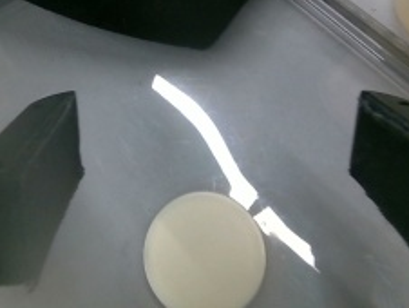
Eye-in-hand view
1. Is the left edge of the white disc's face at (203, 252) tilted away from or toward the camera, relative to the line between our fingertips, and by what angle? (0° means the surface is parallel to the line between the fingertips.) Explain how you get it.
Normal (right, down, forward): x=-0.07, y=-0.34, z=-0.94
Line between the fingertips: x=1.00, y=0.00, z=0.07
Result: 8° away
